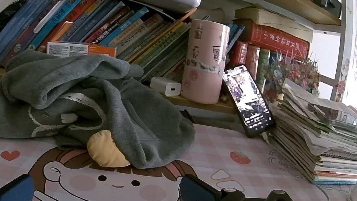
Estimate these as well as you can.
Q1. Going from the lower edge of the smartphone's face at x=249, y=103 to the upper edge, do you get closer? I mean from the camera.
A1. No.

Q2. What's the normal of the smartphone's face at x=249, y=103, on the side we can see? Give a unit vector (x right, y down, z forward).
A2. [-0.02, -0.43, -0.90]

